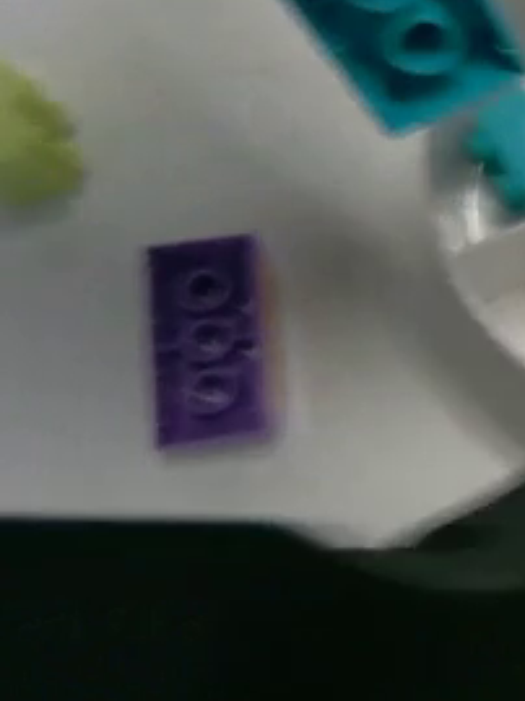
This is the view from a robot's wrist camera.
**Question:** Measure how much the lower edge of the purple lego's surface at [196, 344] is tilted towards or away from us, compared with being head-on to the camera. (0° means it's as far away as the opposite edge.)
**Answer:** 10 degrees towards us

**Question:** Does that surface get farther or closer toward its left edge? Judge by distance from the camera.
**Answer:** farther

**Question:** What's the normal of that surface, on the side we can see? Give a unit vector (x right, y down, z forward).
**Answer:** (-0.29, -0.16, -0.94)

